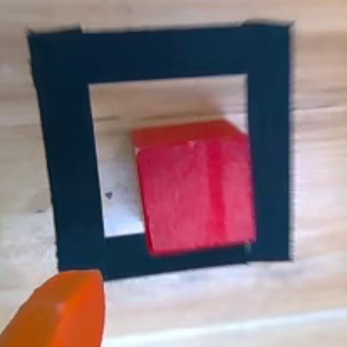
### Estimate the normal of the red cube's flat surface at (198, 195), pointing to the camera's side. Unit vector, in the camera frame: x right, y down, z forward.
(0.14, 0.22, -0.96)

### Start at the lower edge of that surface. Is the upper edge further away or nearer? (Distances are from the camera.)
nearer

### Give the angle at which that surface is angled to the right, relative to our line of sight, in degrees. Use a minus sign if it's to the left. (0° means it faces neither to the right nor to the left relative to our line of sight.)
11

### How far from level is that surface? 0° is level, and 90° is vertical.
2°

